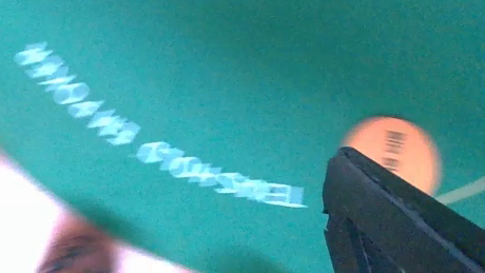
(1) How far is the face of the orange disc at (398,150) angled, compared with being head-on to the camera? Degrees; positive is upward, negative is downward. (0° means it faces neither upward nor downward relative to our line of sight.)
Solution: -3
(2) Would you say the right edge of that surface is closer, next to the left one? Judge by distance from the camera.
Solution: nope
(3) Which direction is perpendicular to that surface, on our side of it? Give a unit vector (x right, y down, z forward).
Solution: (0.25, 0.04, -0.97)
